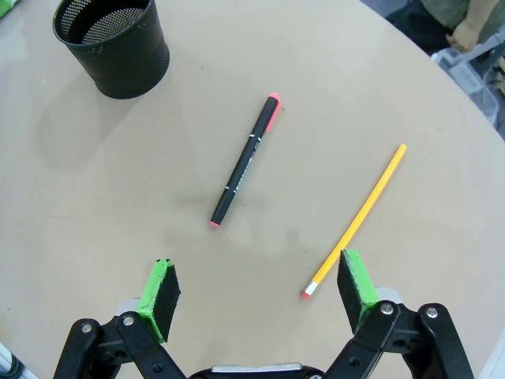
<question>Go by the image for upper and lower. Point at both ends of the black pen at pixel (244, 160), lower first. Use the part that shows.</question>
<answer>(213, 226) and (277, 94)</answer>
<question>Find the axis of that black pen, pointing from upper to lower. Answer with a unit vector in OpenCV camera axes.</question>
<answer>x=-0.42, y=0.89, z=-0.16</answer>
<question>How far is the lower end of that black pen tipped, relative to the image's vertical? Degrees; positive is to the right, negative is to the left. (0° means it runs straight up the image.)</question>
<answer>-26</answer>
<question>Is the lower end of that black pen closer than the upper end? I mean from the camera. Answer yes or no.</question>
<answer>Yes.</answer>
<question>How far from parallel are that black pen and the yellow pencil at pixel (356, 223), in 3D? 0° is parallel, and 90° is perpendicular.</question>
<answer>13 degrees.</answer>
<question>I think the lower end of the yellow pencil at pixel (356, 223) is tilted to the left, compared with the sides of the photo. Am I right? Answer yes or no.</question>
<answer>Yes.</answer>
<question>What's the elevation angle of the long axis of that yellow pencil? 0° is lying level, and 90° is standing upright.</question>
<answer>0 degrees.</answer>
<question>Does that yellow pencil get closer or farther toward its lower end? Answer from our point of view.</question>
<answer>Closer.</answer>
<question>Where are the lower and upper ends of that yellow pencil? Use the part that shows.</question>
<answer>(303, 297) and (404, 144)</answer>
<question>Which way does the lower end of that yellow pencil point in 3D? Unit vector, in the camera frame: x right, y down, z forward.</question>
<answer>x=-0.62, y=0.77, z=-0.17</answer>
